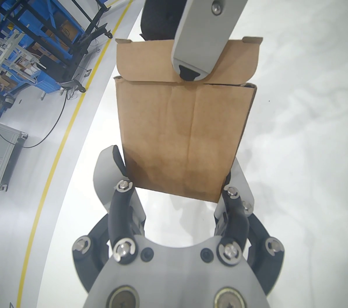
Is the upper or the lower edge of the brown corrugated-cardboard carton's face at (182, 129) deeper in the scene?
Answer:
The lower edge
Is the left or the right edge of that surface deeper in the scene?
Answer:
The left edge
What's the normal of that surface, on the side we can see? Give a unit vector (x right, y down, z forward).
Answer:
x=-0.23, y=0.40, z=-0.89
